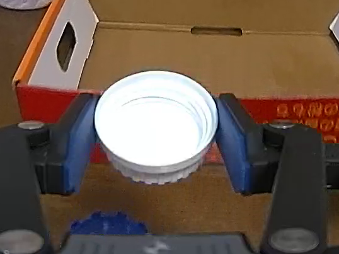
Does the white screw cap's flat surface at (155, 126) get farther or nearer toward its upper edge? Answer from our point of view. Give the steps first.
Normal (right, down, forward): (0.03, -0.56, -0.83)
Result: Farther.
